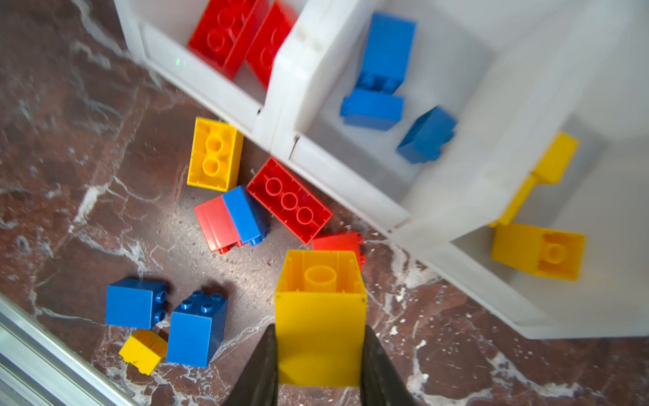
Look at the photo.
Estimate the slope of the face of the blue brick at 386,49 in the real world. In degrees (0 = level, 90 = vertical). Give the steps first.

Normal (right, down, forward): [0.05, 0.07, -1.00]
Up: [0.03, 0.07, -1.00]
Result: 1 deg

